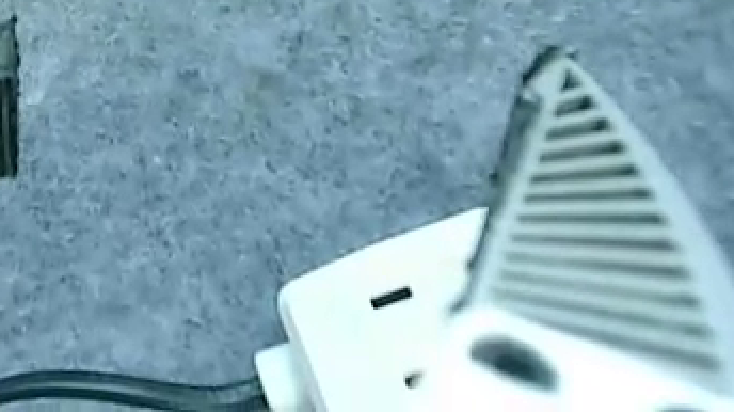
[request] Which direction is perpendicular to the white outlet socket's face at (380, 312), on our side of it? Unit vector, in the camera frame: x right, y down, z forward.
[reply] (-0.03, -0.22, -0.97)
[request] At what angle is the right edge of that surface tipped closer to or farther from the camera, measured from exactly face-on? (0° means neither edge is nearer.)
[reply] closer by 1 degree
